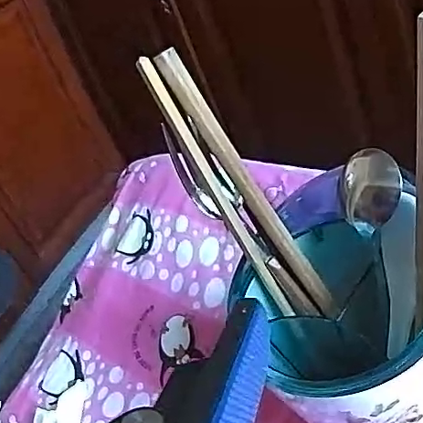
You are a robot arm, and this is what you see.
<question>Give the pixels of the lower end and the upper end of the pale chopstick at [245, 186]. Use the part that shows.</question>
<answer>[333, 318] and [162, 51]</answer>
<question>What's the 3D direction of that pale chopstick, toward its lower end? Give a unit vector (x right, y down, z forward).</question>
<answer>[0.54, 0.79, 0.30]</answer>
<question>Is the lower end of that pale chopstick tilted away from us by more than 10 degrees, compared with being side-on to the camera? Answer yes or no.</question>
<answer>yes</answer>
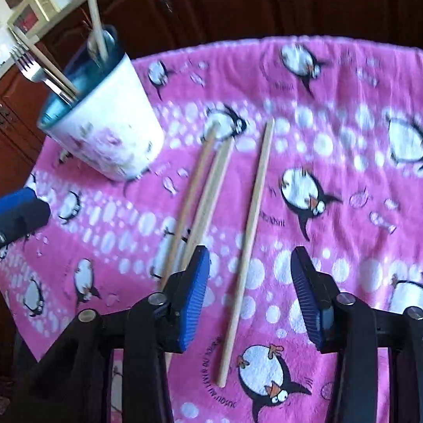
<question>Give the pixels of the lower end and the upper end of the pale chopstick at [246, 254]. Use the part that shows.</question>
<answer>[220, 387] and [270, 118]</answer>
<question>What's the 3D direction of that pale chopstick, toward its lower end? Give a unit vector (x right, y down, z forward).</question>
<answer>[-0.24, 0.90, -0.37]</answer>
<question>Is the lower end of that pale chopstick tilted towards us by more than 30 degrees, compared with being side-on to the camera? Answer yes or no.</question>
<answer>no</answer>
